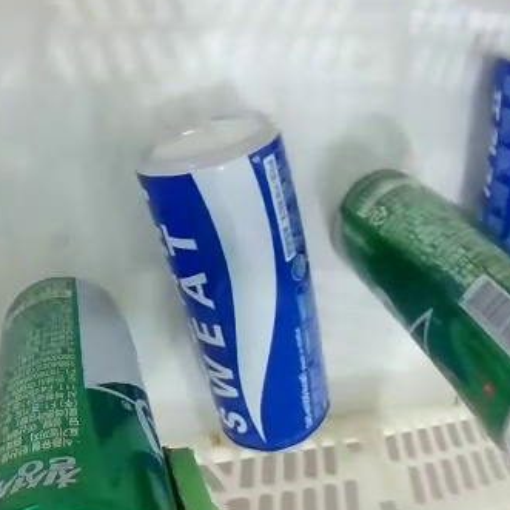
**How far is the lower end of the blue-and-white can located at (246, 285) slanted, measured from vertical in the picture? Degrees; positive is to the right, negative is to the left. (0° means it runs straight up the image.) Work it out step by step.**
Ends: lower (276, 451); upper (204, 122)
Result: 13

